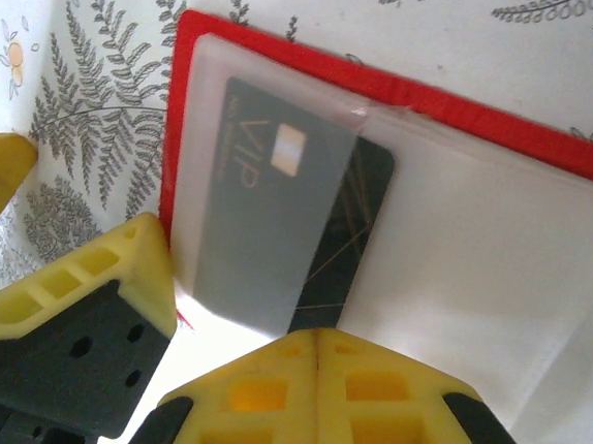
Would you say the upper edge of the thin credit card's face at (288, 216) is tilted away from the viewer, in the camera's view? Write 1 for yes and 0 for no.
0
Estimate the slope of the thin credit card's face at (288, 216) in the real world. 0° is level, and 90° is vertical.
2°
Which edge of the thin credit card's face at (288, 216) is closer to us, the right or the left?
Right
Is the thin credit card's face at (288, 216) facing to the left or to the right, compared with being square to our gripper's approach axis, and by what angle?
Left by 32°
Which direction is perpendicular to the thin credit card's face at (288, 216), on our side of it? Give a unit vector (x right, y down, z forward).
x=-0.55, y=0.27, z=-0.79
